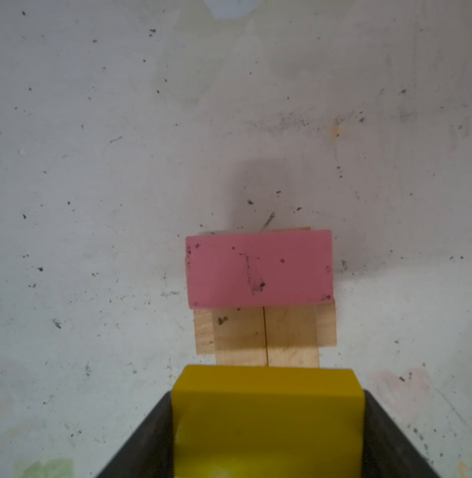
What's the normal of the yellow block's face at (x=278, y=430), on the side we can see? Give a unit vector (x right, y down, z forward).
(-0.11, -0.12, -0.99)
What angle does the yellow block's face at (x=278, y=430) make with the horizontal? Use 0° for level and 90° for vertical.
8 degrees
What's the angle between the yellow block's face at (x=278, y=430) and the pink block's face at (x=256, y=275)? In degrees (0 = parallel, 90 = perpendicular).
7 degrees
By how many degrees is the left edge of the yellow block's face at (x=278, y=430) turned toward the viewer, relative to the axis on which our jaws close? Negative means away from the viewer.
0
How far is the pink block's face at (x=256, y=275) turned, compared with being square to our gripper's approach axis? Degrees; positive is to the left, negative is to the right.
0
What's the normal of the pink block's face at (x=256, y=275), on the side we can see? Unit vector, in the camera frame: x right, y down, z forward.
(-0.11, 0.01, -0.99)
